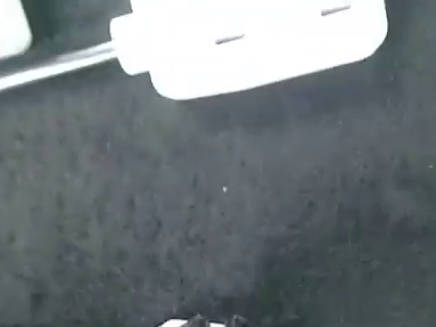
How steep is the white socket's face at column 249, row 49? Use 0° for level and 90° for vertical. 2 degrees
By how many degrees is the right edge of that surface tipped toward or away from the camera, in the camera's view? toward the camera by 5 degrees
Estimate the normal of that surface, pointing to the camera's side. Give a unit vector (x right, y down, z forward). (-0.14, 0.11, -0.98)
